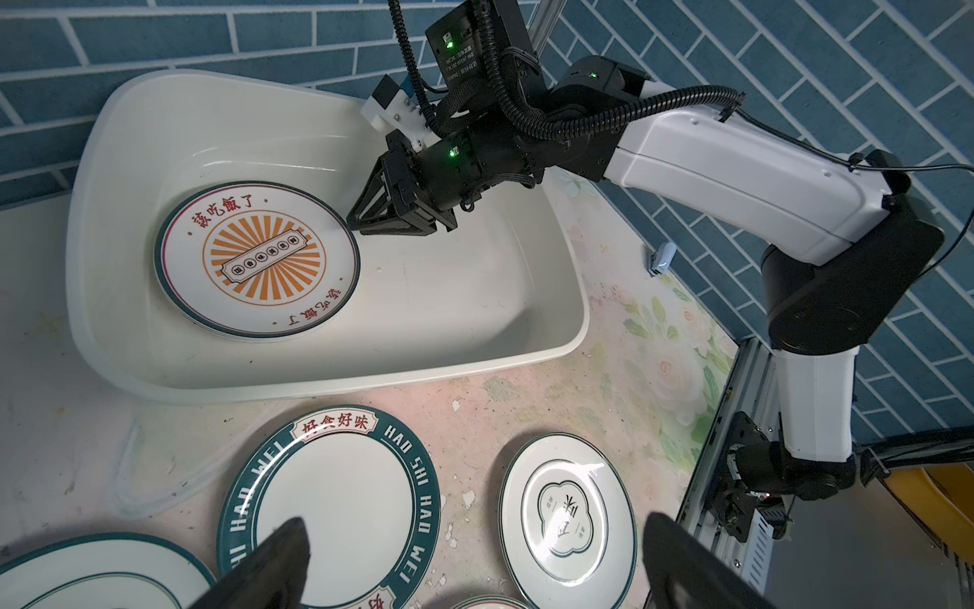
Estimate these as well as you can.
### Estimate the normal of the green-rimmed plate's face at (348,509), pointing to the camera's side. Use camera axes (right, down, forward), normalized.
[0.42, -0.46, -0.78]

